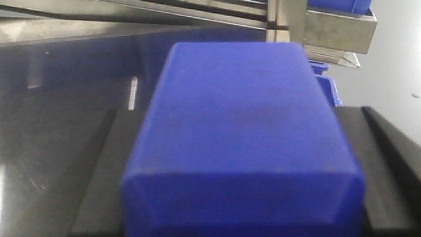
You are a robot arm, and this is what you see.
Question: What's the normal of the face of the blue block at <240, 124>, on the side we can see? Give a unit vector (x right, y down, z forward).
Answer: x=-0.06, y=-0.82, z=-0.57

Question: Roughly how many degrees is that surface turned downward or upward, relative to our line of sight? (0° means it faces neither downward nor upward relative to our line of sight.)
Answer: 54 degrees up

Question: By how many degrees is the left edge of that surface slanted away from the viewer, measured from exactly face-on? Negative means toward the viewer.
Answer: 2

